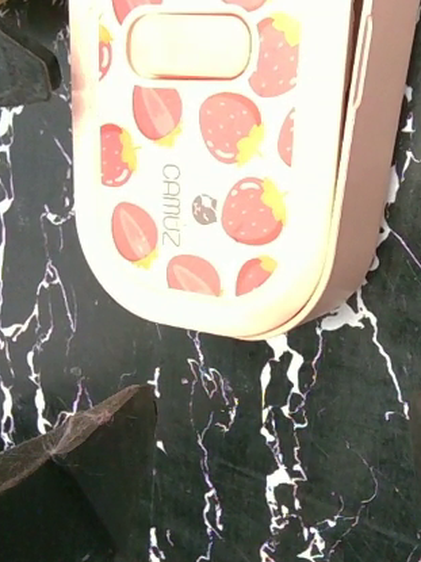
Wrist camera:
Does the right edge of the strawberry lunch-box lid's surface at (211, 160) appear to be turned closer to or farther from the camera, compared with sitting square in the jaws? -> closer
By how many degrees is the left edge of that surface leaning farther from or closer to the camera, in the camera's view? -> 33° farther
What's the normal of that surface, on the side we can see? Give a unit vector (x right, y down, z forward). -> x=-0.54, y=0.17, z=-0.82
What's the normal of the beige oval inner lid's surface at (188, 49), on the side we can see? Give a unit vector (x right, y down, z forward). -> x=-0.55, y=0.18, z=-0.82
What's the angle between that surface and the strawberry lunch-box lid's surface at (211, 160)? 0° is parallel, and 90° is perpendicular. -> 1°
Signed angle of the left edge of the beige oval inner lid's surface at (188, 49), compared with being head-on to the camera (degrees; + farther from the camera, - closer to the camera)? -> 35
